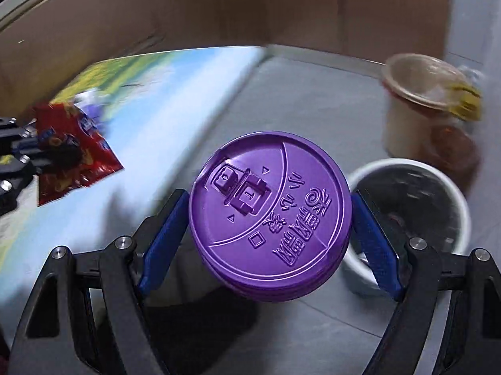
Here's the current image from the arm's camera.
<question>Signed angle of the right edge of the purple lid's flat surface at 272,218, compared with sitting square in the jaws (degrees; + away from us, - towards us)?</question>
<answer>-5</answer>
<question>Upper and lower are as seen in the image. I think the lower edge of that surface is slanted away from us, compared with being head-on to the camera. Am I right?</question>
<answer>nope</answer>
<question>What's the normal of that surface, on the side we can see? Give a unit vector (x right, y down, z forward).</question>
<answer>[-0.16, -0.34, -0.93]</answer>
